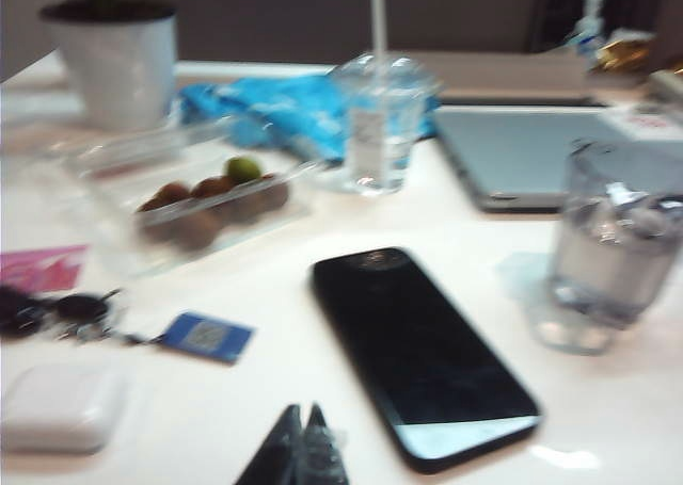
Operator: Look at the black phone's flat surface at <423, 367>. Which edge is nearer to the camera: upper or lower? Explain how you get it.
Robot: Normal (right, down, forward): (0.04, -0.82, -0.57)
Result: lower
